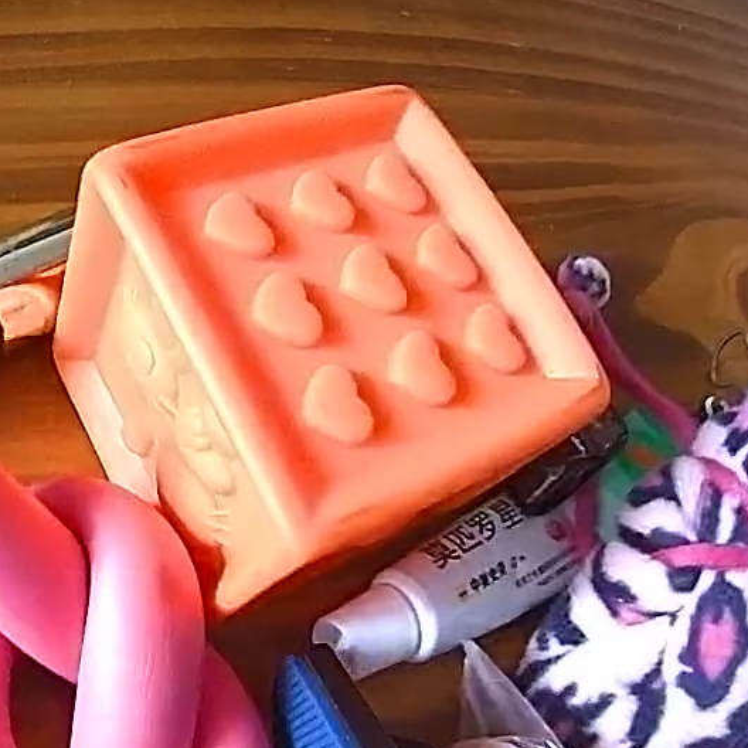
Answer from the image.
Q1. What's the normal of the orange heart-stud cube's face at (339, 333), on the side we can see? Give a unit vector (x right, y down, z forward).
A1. [0.45, -0.43, -0.79]

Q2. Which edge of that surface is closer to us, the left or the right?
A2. Left.

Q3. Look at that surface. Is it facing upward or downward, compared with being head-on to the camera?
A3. Up.

